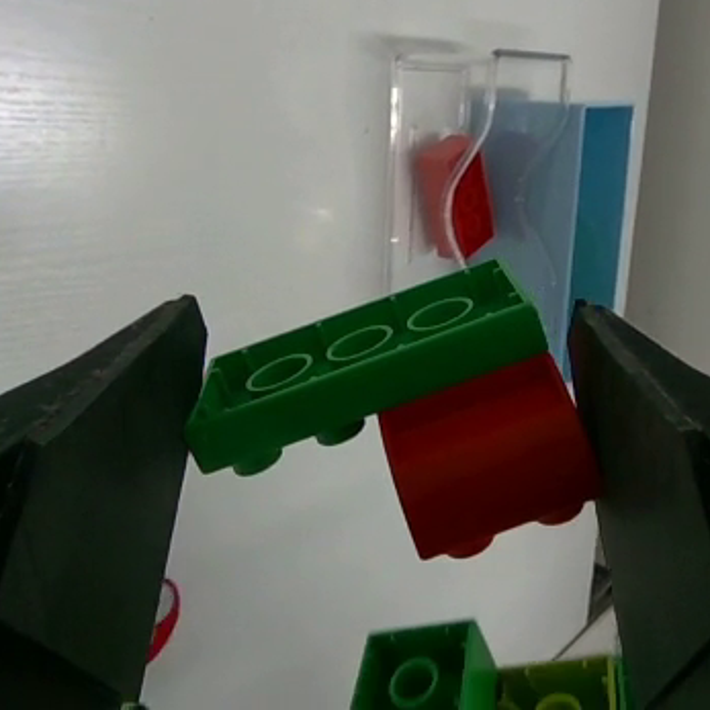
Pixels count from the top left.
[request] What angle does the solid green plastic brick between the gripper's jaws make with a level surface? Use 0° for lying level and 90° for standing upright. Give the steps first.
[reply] Ends: right 529,297; left 186,438
Axis, left to right (right, down, forward): (0.93, -0.37, -0.07)
Up: (0.75, 0.24, -0.62)
Result: 40 deg
